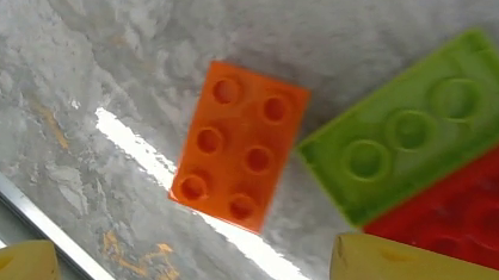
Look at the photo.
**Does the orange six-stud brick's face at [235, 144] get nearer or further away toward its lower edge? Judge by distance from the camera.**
further away

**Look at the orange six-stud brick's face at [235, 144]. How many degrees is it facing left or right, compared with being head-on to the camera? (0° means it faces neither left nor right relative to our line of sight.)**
9° left

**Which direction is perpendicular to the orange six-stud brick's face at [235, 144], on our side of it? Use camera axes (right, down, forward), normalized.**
[-0.12, 0.15, -0.98]

